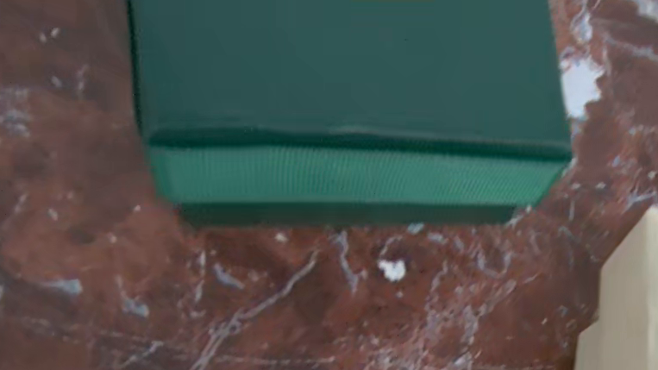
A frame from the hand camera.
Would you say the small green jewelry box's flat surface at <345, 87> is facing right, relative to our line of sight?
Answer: Yes
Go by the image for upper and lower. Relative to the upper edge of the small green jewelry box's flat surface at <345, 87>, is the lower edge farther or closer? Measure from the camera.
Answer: Closer
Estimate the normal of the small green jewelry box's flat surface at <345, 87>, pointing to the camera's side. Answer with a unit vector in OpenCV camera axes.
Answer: (0.12, -0.50, -0.86)
